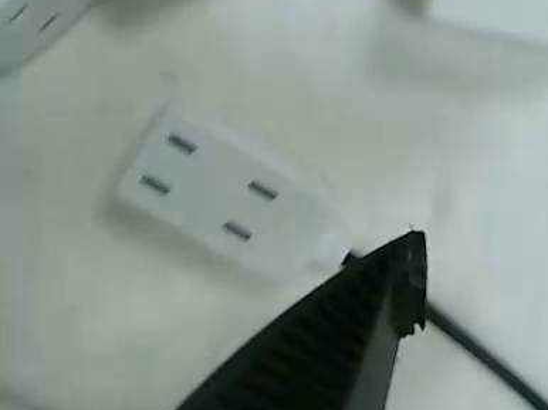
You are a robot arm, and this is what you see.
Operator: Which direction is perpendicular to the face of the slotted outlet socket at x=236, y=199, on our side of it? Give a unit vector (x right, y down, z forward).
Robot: [-0.15, 0.06, -0.99]
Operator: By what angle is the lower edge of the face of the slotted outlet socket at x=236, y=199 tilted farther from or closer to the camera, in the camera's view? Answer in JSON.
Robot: {"direction": "farther", "degrees": 3}
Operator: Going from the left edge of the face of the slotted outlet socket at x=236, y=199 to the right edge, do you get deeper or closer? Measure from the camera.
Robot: closer
